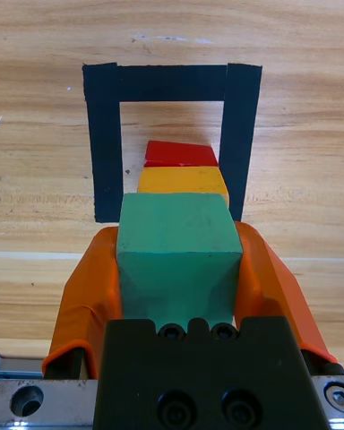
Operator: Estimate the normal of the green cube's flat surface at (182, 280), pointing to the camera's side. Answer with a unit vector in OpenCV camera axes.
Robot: (0.04, 0.50, -0.86)
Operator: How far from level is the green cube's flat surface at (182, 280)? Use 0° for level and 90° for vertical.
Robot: 3 deg
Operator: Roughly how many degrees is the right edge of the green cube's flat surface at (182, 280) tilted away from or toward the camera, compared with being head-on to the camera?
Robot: 5 deg away from the camera
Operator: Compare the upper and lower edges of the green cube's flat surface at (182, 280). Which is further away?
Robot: the lower edge
